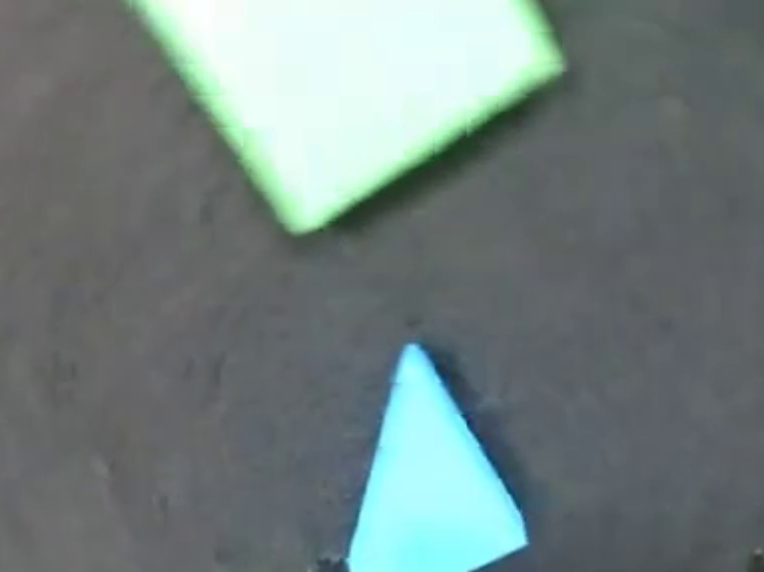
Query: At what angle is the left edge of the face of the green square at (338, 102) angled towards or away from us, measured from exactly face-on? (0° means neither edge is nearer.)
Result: 4° away from us
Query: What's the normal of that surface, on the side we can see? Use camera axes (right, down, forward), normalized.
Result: [-0.04, 0.31, -0.95]
